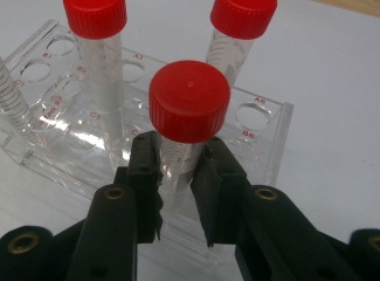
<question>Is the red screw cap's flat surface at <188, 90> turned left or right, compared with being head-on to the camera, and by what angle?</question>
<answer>9 degrees right</answer>
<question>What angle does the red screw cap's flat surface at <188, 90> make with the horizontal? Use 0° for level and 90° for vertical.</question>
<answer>2 degrees</answer>
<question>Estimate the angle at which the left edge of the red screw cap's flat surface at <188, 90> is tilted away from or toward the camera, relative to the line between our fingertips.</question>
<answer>1 degree away from the camera</answer>
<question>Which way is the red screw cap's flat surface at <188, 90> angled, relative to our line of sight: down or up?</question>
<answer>up</answer>
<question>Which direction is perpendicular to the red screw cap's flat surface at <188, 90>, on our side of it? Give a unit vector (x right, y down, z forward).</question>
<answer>[0.12, -0.53, -0.84]</answer>
